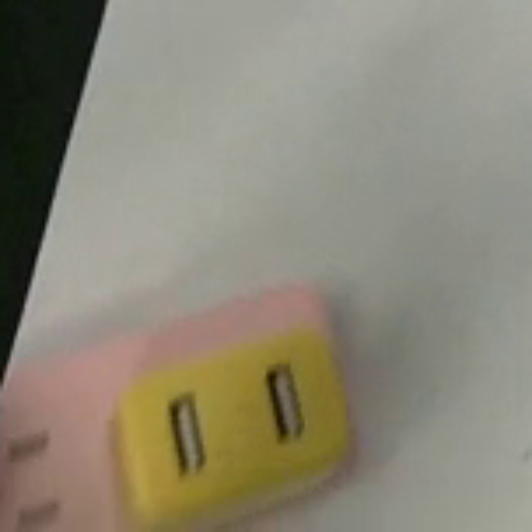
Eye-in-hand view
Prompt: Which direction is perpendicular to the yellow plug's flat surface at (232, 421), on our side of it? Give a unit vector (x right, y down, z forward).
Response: (0.10, -0.24, -0.96)

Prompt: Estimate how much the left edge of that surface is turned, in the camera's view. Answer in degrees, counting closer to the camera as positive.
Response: 5

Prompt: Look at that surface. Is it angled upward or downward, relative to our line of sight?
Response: upward

